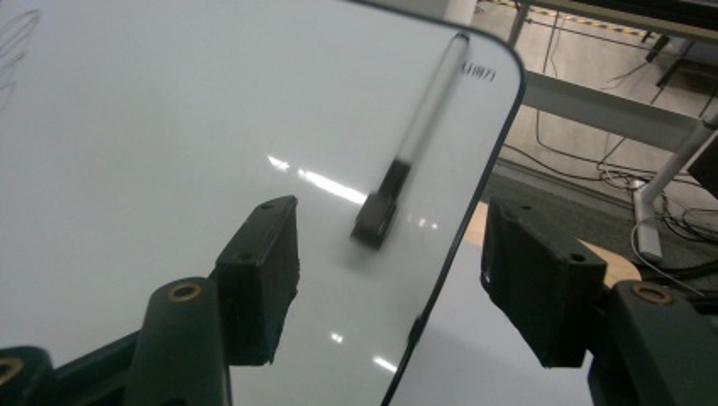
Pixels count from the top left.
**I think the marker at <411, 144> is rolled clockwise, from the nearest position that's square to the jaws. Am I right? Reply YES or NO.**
YES

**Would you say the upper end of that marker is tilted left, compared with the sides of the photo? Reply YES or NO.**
NO

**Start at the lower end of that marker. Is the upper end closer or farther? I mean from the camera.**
Farther.

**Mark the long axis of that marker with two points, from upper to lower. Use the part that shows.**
<465, 33> and <363, 242>

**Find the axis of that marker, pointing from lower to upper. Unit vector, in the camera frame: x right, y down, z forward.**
(0.44, -0.89, 0.11)

